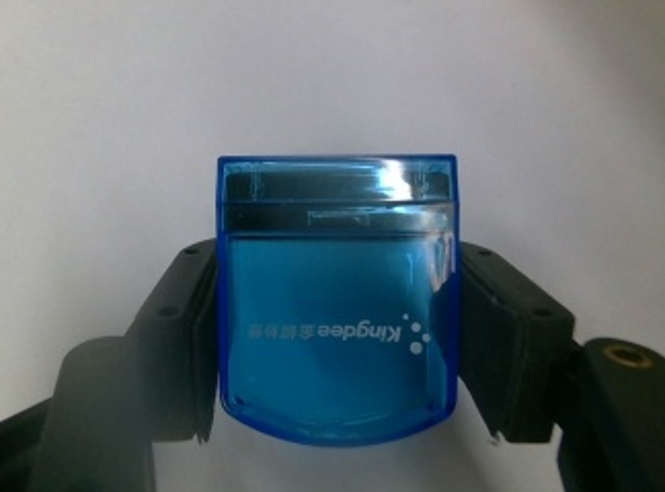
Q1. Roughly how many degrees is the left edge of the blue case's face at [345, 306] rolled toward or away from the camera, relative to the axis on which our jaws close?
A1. 2 degrees away

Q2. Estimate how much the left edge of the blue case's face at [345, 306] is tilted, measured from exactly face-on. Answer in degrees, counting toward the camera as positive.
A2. 6

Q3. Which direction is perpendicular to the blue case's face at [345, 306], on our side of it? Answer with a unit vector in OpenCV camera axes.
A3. x=0.07, y=-0.09, z=-0.99

